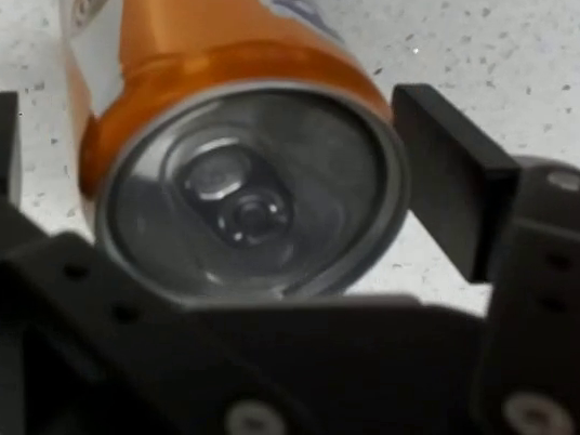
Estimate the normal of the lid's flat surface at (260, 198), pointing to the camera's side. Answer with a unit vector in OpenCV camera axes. (0.31, 0.53, -0.79)
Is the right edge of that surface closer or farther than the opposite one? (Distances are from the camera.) farther
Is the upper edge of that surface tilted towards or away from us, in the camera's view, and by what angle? 32 degrees towards
